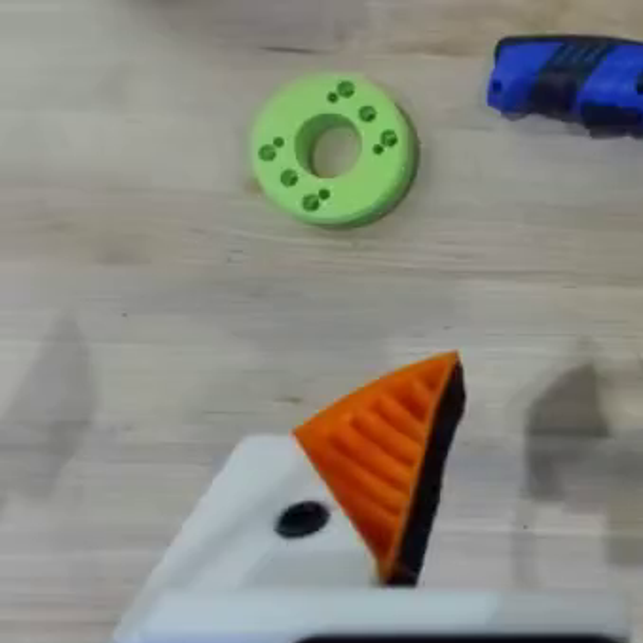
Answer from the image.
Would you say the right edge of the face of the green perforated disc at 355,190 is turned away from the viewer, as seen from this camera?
Nope.
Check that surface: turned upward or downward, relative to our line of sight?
Upward.
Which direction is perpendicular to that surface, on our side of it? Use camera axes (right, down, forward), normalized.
[-0.36, -0.08, -0.93]
